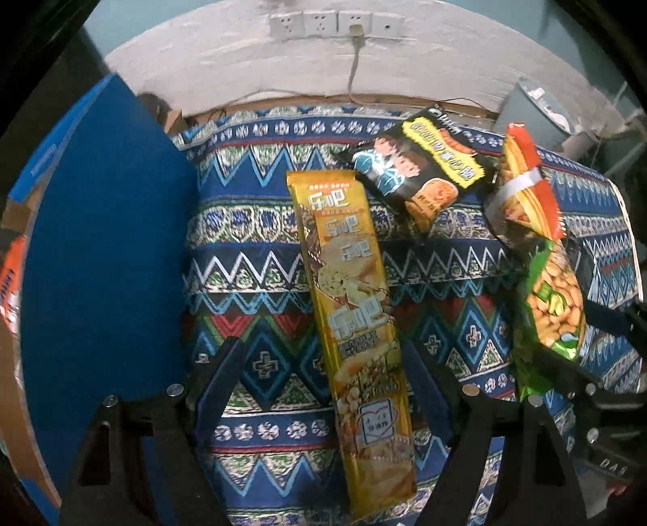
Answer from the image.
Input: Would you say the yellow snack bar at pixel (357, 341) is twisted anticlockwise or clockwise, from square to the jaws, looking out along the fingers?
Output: Anticlockwise
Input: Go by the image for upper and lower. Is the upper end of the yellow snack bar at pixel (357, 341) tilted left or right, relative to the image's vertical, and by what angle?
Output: 10 deg left
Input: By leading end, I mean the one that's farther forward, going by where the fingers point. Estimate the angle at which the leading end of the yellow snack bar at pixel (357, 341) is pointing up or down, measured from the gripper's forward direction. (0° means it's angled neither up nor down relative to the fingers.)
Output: 62 deg up
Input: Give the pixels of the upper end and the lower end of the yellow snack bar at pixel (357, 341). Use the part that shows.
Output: (322, 164) and (384, 515)
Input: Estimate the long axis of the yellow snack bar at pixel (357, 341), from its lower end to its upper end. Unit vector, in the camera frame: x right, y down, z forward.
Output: x=-0.17, y=-0.95, z=0.25
